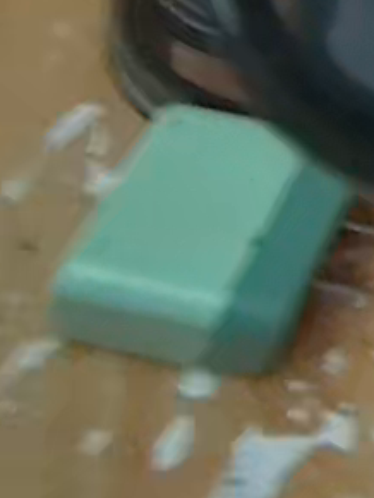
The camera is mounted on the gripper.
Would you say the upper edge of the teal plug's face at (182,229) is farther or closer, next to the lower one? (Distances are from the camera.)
Farther.
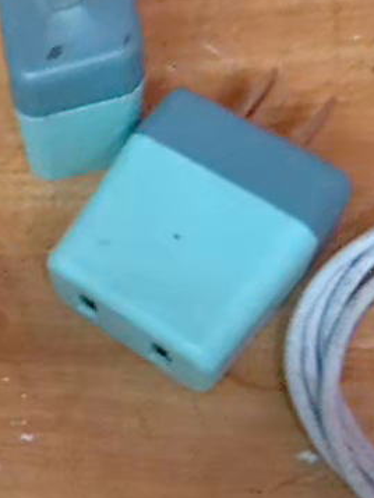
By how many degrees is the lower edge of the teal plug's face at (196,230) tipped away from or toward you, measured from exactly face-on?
20 deg toward me.
